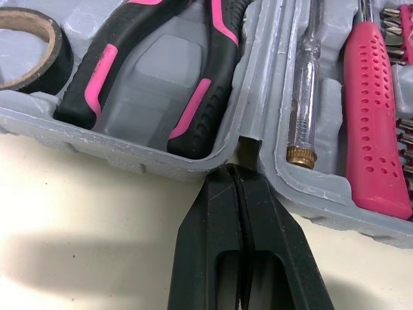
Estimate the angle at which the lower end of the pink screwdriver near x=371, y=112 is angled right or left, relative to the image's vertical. 6° right.
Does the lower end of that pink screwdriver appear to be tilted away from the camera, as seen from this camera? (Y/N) N
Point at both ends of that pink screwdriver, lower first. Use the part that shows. x=381, y=218 and x=359, y=0
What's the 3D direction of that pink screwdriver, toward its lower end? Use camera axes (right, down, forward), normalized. x=-0.22, y=0.86, z=-0.45
